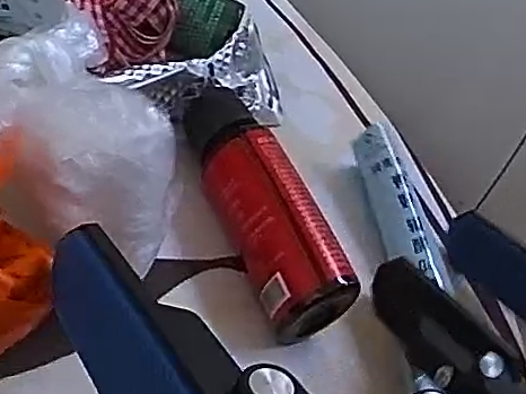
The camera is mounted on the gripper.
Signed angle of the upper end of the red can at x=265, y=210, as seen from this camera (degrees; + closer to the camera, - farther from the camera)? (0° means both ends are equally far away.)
-26
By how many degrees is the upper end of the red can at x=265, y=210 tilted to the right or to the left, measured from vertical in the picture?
left by 27 degrees
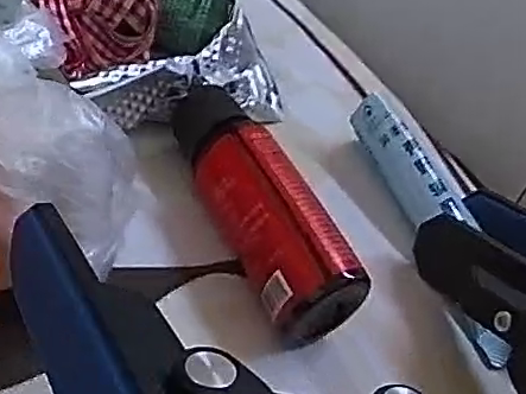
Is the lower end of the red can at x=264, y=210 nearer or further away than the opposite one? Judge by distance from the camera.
nearer
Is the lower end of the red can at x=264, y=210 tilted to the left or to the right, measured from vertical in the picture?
right
